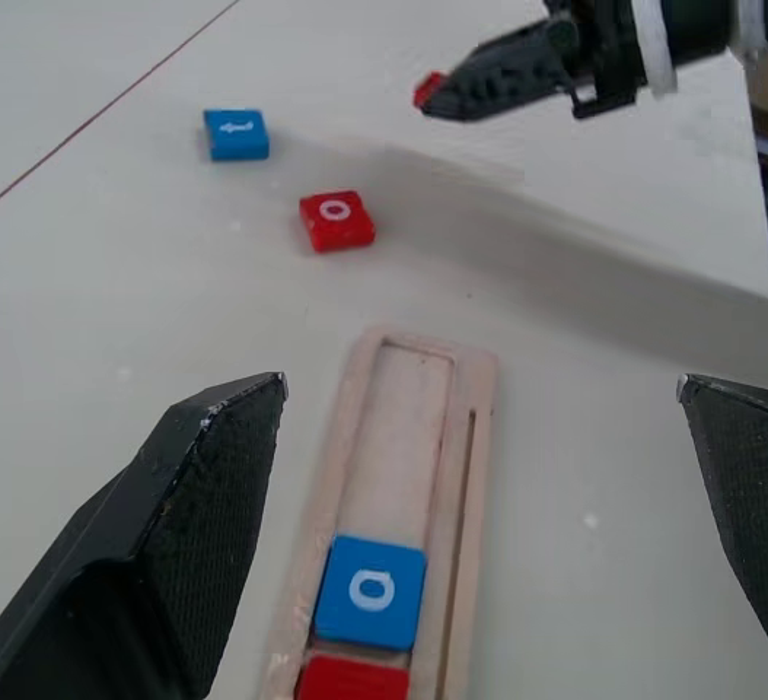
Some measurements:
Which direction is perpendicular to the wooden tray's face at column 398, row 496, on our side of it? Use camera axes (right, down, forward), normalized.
(0.14, -0.58, -0.81)
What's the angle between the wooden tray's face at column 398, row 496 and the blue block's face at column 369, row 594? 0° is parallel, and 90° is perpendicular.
1 deg
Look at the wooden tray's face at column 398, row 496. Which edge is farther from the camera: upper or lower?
the upper edge
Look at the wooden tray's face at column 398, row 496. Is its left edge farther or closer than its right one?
closer
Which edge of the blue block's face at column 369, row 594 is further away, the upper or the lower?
the upper edge
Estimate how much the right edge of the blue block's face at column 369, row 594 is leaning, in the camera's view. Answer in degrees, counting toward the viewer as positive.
-7
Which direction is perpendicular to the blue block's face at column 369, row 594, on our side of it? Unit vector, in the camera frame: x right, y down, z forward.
(0.14, -0.56, -0.82)
